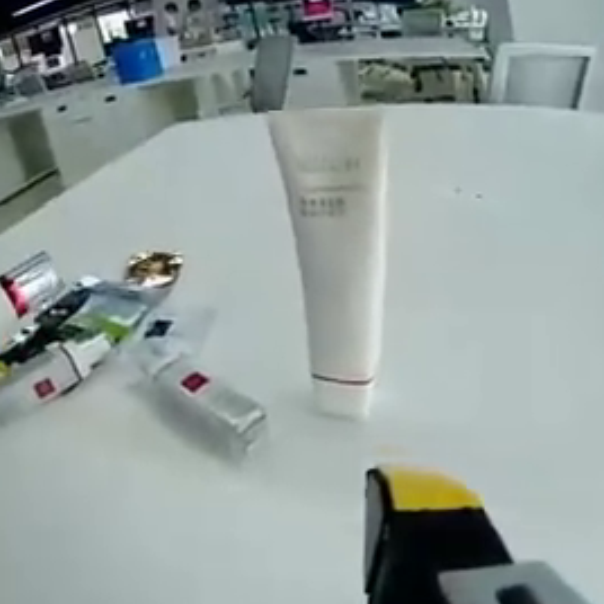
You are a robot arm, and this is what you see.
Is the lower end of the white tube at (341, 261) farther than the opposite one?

yes

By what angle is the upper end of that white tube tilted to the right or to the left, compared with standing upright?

2 degrees left

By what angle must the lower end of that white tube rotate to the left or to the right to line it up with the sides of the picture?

turn it 5 degrees left

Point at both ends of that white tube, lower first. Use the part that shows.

(345, 416) and (320, 107)

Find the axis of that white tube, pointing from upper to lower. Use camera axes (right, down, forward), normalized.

[0.09, 0.88, 0.47]

